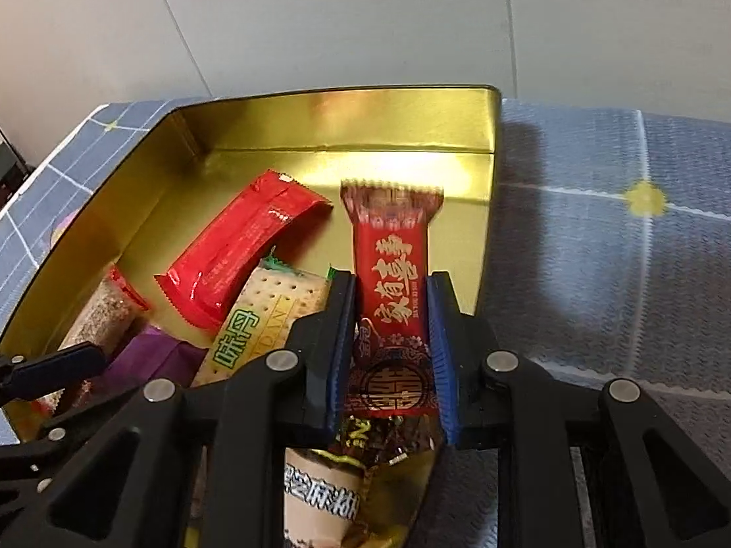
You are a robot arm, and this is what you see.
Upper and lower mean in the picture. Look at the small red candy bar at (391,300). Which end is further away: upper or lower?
the upper end

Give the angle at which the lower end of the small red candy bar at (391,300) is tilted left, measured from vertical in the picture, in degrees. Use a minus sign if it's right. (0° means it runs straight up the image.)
1

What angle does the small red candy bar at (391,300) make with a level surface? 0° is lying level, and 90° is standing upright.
16 deg

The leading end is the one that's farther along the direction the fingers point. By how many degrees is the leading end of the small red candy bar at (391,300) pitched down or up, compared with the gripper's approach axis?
45 deg up

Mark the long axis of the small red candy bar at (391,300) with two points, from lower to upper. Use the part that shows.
(389,416) and (394,182)

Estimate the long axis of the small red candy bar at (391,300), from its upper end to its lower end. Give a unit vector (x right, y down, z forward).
(-0.05, 0.96, -0.28)

